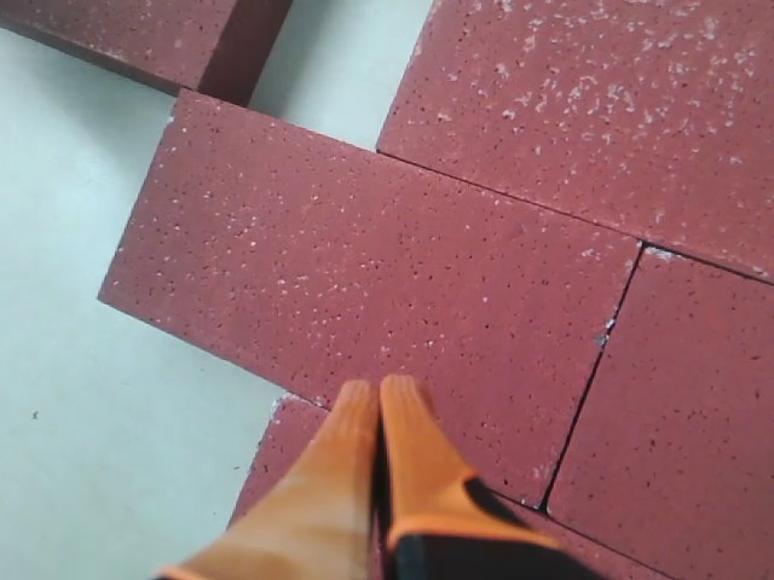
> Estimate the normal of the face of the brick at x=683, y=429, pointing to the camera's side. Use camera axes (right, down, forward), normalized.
x=-0.26, y=-0.08, z=-0.96
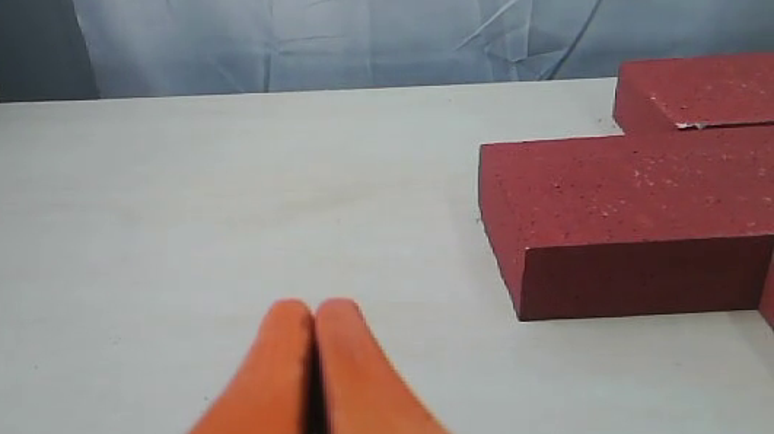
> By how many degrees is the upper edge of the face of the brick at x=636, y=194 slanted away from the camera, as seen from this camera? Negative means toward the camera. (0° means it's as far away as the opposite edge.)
59
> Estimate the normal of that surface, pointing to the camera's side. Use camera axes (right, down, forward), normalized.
x=-0.03, y=-0.83, z=-0.55
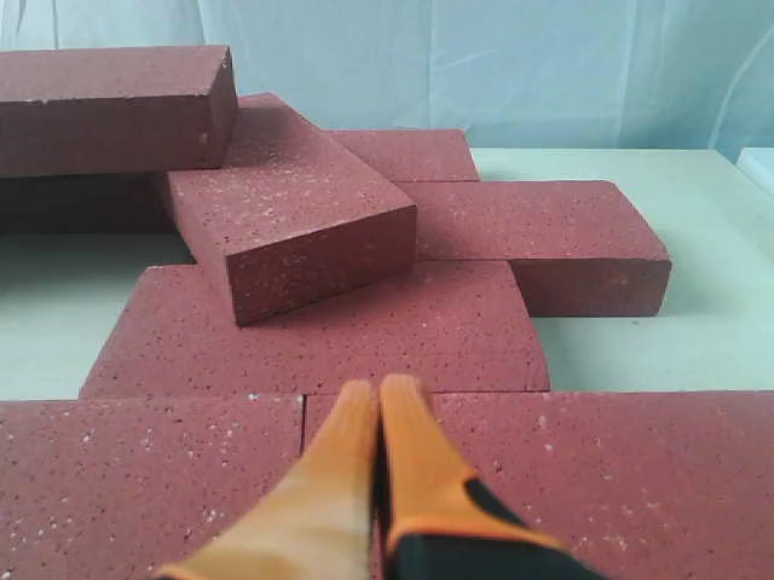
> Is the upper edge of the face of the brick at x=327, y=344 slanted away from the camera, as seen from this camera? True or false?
True
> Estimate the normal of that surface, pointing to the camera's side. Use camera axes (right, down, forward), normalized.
x=0.01, y=-0.80, z=-0.60
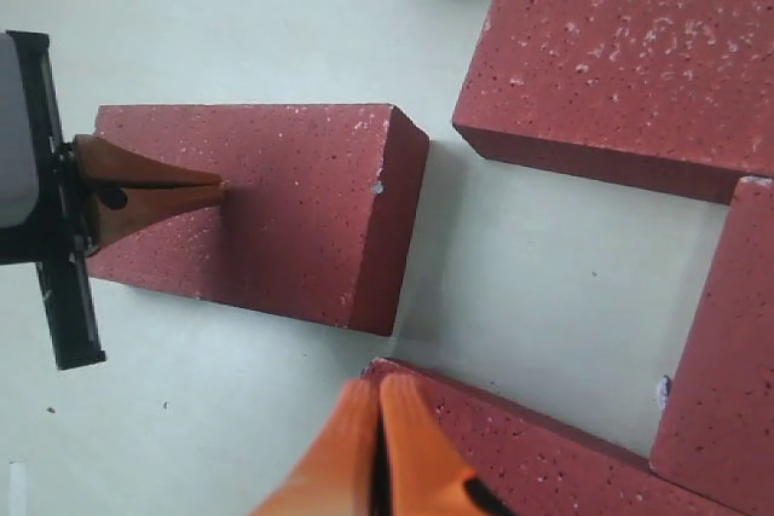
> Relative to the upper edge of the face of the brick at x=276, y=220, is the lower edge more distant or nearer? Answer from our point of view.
Nearer
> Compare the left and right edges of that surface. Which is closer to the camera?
Right
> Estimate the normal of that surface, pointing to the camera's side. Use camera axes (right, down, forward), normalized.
x=-0.48, y=-0.16, z=-0.86
